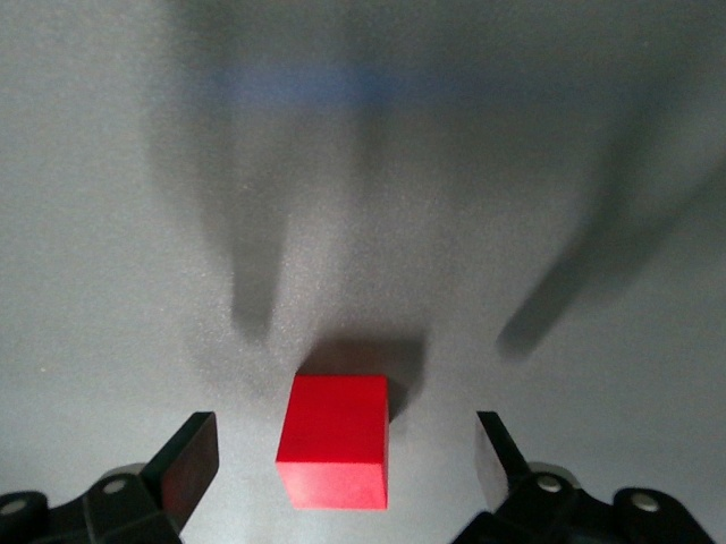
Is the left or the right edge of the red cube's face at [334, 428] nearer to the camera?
The right edge.

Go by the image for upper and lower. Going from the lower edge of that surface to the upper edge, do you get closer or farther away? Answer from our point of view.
Farther away.

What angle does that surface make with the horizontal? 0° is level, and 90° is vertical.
89°.

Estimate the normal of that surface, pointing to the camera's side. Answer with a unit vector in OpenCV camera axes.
[-0.09, -0.78, -0.62]

